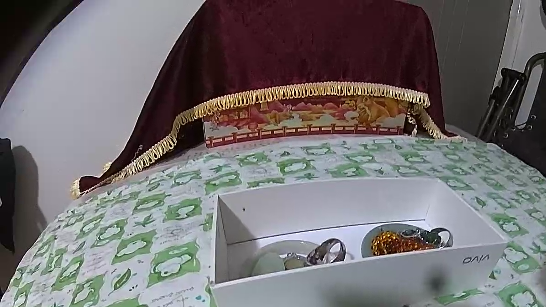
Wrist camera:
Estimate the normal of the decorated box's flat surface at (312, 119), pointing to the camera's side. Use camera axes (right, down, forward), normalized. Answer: (0.07, 0.34, -0.94)
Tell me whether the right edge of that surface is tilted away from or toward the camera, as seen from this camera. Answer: Away from the camera.
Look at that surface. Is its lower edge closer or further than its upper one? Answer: Further.
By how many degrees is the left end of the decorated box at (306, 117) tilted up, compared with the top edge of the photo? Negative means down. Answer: -4
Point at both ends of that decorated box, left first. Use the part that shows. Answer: (204, 133) and (408, 117)
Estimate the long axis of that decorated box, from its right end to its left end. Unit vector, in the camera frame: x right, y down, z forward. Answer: (-0.99, 0.12, -0.03)
